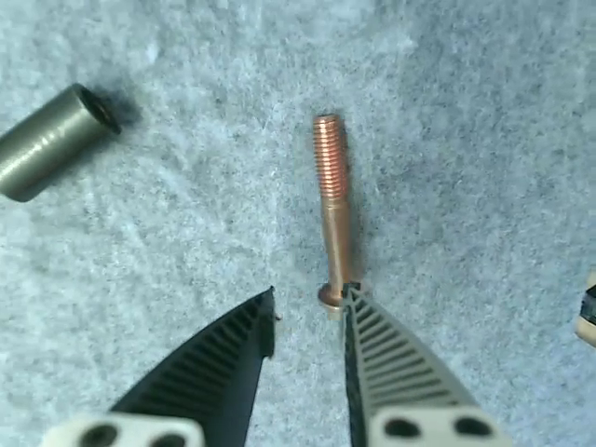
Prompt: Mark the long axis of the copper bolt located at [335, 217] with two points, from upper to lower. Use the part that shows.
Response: [331, 114] and [339, 318]

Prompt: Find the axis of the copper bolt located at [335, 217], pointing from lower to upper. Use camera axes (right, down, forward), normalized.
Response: (-0.07, -0.91, -0.40)

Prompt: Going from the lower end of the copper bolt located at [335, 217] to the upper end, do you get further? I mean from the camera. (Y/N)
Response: N

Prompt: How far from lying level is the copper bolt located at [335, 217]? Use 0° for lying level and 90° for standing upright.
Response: 2°

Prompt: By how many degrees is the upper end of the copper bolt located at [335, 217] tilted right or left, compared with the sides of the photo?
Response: Left by 2°

